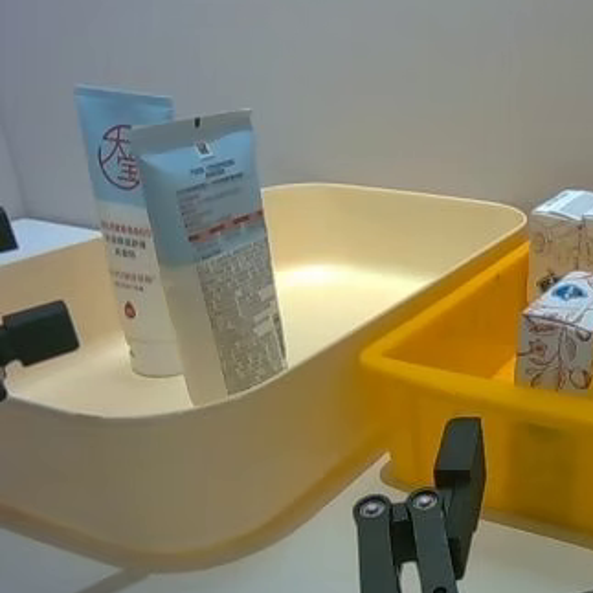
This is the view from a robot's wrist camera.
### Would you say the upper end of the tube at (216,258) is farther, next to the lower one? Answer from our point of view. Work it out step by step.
Ends: upper (189,115); lower (243,394)
Axis, lower to upper (right, down, forward): x=-0.15, y=-0.96, z=-0.24
Result: No.

